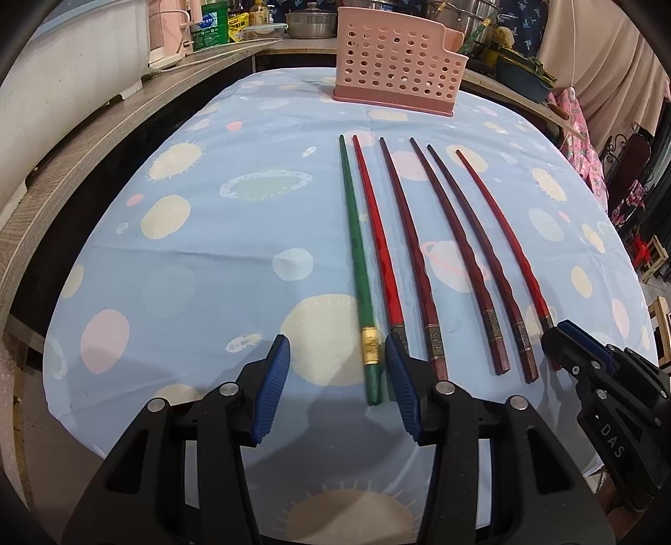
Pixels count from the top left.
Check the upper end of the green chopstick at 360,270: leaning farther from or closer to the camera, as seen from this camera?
farther

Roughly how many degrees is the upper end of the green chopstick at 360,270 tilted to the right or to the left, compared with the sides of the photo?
8° left

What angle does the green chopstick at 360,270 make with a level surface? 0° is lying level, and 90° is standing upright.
1°

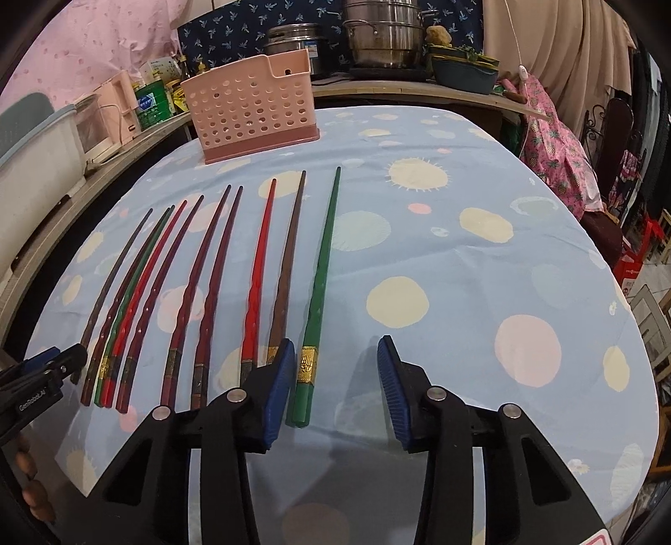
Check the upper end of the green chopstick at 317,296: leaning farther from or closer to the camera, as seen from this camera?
farther

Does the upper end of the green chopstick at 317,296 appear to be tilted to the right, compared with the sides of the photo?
yes

